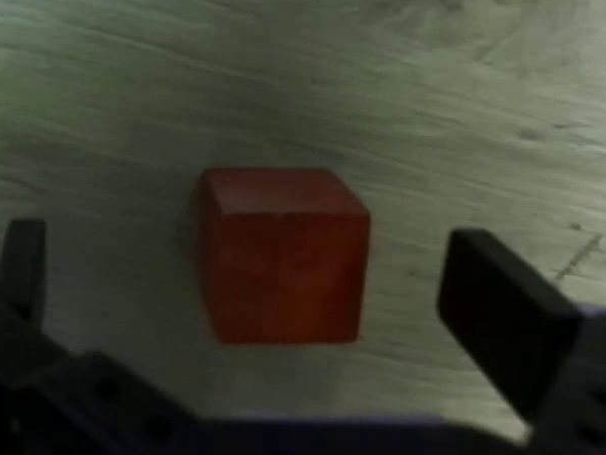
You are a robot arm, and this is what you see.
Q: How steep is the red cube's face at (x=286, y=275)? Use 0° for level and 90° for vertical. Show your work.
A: Normal (right, down, forward): x=0.22, y=0.26, z=-0.94
Up: x=0.26, y=0.33, z=-0.91
Result: 5 degrees
